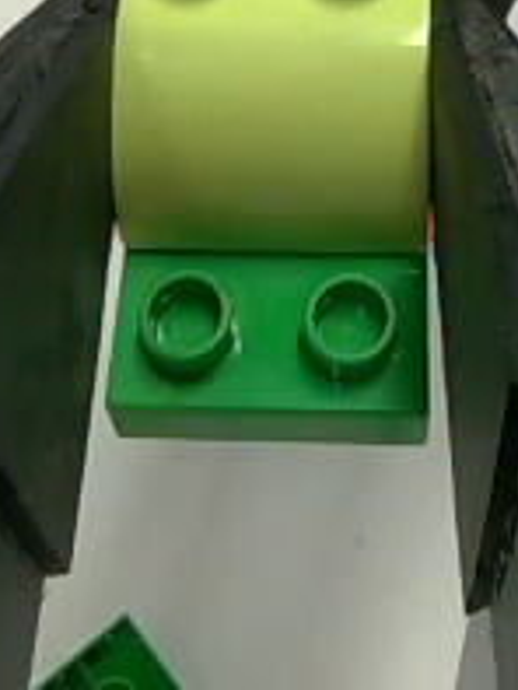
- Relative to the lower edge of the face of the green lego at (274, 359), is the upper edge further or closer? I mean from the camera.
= Further
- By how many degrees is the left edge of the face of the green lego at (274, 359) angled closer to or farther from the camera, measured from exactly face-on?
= 3° farther
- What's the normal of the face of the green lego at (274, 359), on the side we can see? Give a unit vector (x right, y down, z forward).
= [-0.06, -0.33, -0.94]
